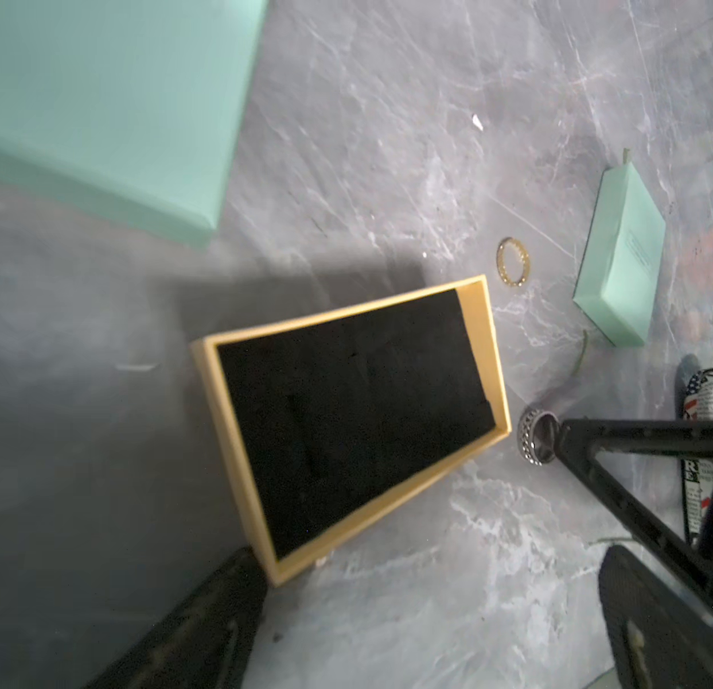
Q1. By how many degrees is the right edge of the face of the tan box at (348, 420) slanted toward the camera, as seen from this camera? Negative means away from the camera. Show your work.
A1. Normal (right, down, forward): (0.44, -0.04, -0.89)
Result: -26

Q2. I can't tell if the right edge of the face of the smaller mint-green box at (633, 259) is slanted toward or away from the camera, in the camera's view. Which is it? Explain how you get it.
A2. Normal (right, down, forward): (0.46, -0.03, -0.89)
Result: Away

